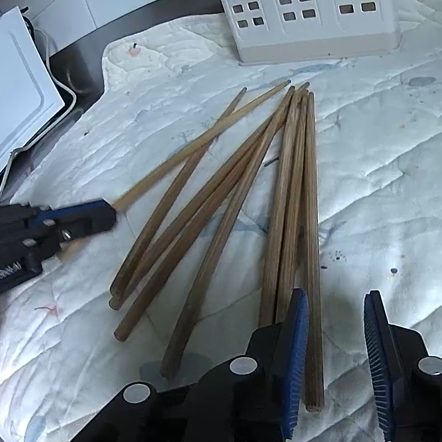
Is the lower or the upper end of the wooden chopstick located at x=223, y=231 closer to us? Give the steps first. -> Ends: upper x=293, y=88; lower x=166, y=378
Axis, lower to upper (right, down, forward): (0.35, -0.75, 0.56)
Result: The lower end
